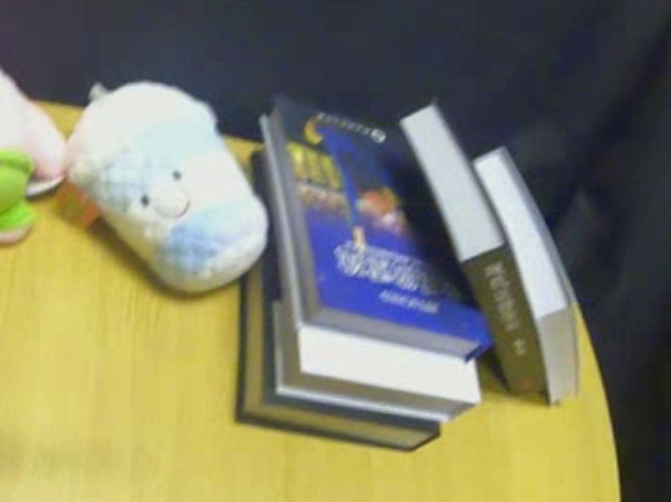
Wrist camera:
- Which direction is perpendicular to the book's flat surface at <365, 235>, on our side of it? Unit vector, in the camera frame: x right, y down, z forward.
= [0.48, -0.61, -0.63]
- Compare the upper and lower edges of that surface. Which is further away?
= the upper edge
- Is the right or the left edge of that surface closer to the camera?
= the left edge
